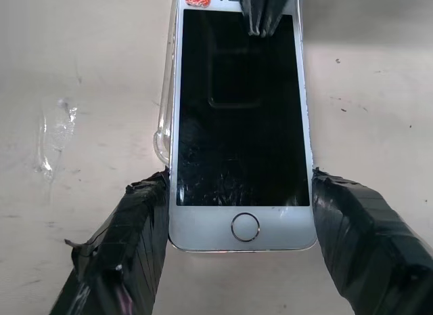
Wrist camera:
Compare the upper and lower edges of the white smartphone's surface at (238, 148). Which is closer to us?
Lower.
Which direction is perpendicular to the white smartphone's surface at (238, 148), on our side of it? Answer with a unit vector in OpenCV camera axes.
[0.04, -0.22, -0.98]
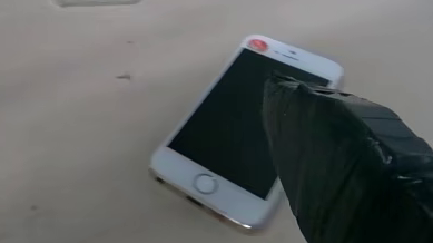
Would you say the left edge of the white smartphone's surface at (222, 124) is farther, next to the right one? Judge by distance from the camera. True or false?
False.
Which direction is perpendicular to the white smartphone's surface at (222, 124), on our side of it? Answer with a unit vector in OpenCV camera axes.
[0.12, -0.62, -0.78]
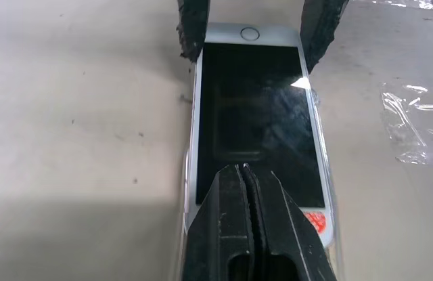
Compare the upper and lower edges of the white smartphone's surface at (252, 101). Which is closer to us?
Lower.
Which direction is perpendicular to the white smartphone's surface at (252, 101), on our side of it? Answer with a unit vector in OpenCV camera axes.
[0.01, -0.50, -0.87]
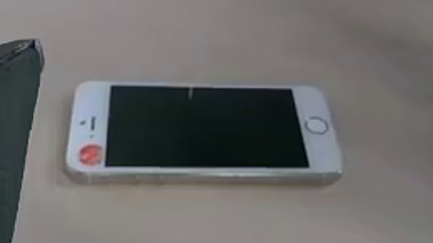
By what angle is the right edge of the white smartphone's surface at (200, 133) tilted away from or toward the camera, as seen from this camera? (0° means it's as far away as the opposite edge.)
5 degrees away.
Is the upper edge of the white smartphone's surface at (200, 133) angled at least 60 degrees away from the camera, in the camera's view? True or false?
False.
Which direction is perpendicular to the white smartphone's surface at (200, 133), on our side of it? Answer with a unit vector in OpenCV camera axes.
[0.08, -0.67, -0.74]
